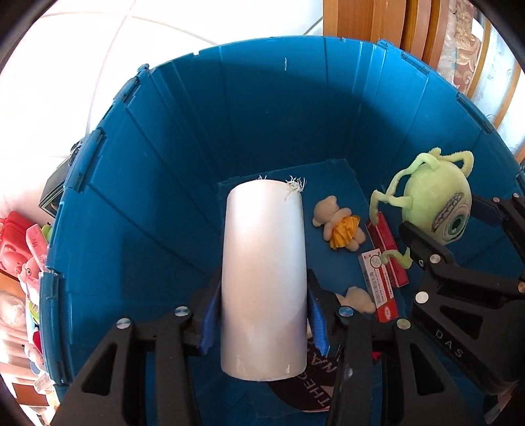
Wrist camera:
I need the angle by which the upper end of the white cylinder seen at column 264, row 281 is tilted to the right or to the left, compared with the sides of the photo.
1° right
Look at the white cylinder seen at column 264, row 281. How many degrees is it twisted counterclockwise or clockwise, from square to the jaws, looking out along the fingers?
1° CW
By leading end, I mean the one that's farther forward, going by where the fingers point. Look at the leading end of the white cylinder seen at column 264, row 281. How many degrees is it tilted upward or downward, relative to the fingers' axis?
54° up
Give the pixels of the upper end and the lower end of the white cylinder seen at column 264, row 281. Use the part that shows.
column 266, row 179 and column 262, row 381
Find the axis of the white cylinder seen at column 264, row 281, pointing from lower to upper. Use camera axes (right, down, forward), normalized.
[0.02, -0.92, 0.40]
